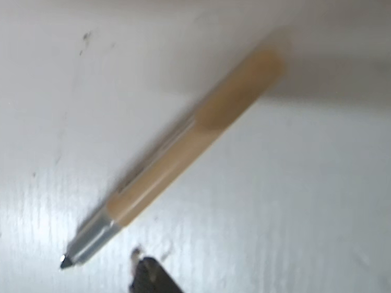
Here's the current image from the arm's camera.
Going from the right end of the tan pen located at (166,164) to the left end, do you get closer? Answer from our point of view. No.
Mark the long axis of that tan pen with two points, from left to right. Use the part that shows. (61,268) and (281,50)
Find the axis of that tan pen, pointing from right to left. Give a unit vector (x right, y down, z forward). [-0.67, 0.67, 0.33]
